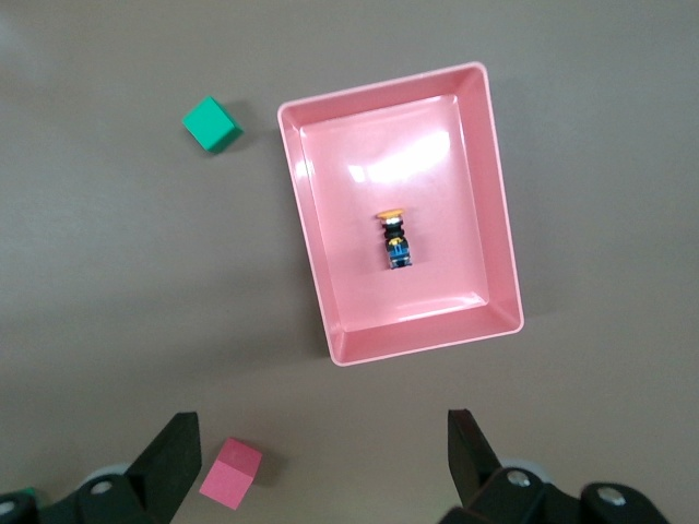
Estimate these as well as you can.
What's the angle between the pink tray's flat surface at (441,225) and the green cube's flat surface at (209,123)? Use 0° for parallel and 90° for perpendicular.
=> 2°
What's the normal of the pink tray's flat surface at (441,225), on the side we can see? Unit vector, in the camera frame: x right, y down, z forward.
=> x=-0.03, y=0.17, z=-0.98
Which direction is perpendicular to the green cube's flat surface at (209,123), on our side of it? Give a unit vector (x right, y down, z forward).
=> x=-0.03, y=0.21, z=-0.98
